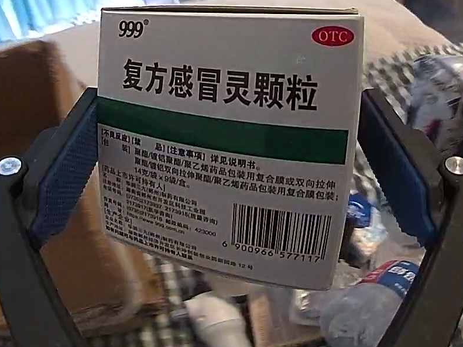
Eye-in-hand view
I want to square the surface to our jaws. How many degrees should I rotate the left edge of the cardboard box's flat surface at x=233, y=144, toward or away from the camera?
Turn it toward the camera by 20°.
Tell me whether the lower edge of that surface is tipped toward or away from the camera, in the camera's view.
Away.
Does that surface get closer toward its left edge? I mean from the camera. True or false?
False.
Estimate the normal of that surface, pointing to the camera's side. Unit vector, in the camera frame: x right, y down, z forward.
x=-0.33, y=0.28, z=-0.90
